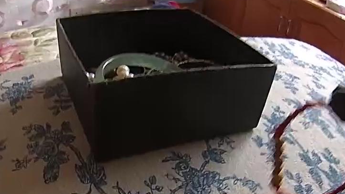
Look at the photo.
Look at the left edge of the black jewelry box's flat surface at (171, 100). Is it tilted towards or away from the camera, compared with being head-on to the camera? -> towards
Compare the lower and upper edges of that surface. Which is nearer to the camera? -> upper
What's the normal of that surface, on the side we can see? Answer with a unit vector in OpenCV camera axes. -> x=0.43, y=0.53, z=-0.73
